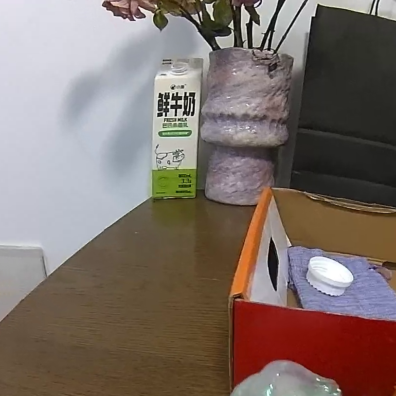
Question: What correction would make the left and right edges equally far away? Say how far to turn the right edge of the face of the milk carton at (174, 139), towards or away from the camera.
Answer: turn it 6 degrees away from the camera

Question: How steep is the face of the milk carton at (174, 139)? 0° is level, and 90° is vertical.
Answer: 89 degrees

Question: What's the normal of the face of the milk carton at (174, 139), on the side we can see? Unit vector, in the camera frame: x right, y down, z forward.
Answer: [-0.04, 0.24, -0.97]

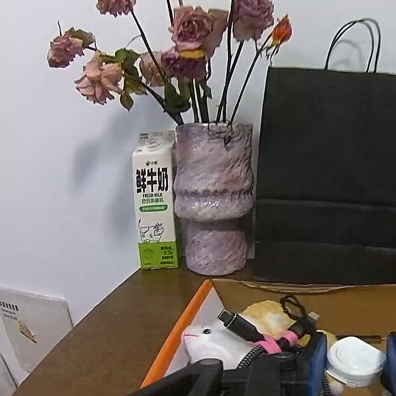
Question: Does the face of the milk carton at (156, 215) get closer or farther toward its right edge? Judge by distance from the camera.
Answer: closer

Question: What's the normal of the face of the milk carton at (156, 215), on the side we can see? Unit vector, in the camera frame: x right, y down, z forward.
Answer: [-0.13, 0.16, -0.98]

